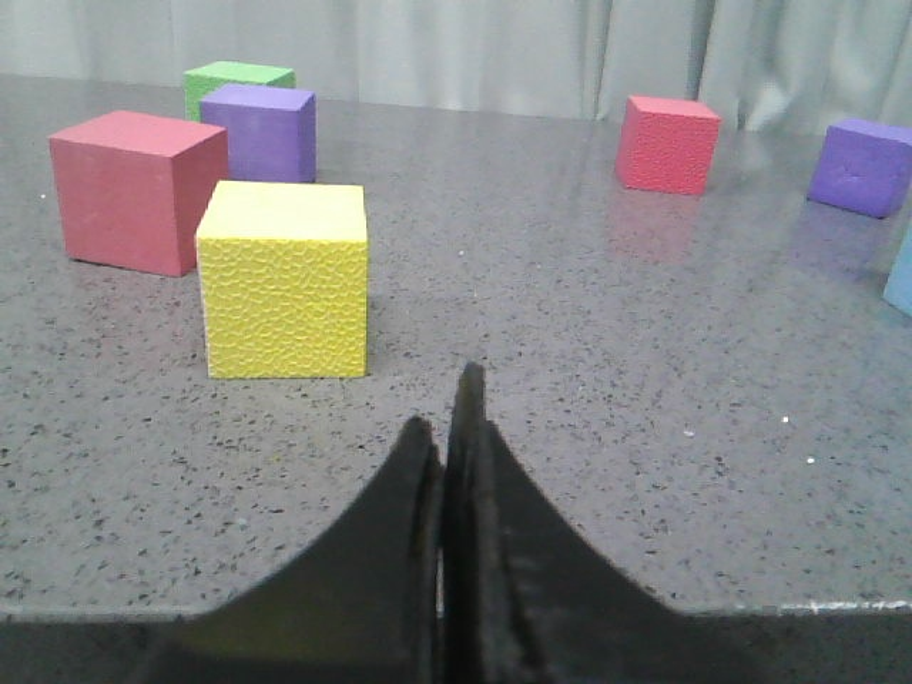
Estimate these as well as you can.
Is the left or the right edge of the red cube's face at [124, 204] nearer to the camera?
Right
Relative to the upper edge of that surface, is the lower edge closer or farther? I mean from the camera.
Farther
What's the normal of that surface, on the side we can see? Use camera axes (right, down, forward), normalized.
(-0.15, 0.49, -0.86)
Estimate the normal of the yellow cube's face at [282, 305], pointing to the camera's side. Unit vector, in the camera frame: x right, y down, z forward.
(0.15, 0.51, -0.85)
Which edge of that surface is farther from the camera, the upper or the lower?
Lower
